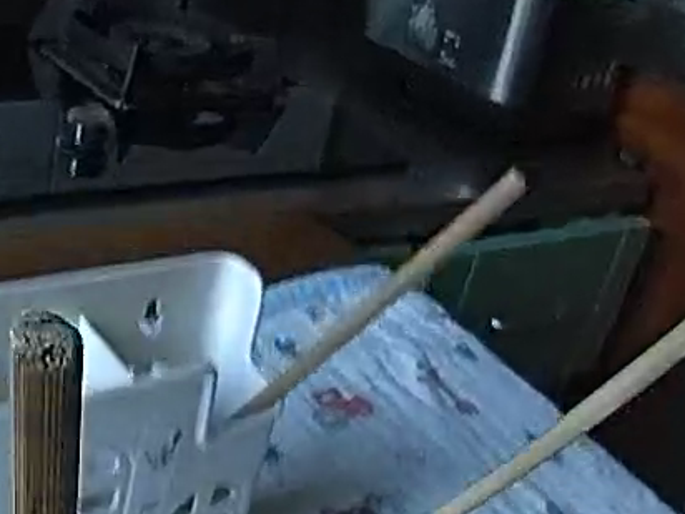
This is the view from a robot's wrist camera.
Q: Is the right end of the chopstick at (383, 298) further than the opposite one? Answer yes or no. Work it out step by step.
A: Ends: right (523, 174); left (239, 419)
Axis, left to right (right, down, forward): x=0.66, y=-0.60, z=-0.45
Result: no
